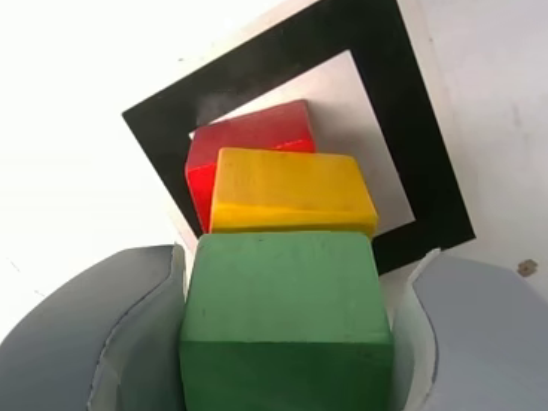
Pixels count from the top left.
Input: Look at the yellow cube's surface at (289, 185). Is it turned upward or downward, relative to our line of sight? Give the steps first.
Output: Normal (right, down, forward): x=0.05, y=-0.88, z=-0.47
Result: Upward.
